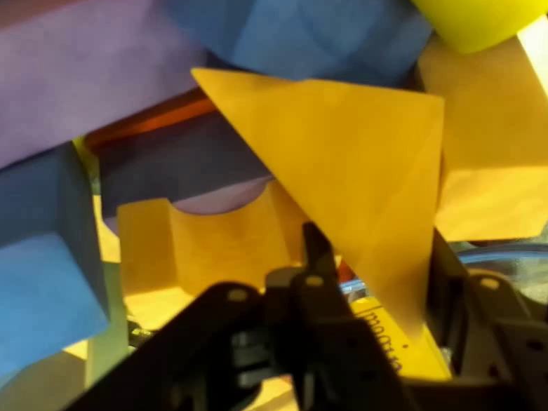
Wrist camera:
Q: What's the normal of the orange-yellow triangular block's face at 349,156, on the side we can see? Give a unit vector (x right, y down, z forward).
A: x=-0.17, y=0.03, z=-0.98
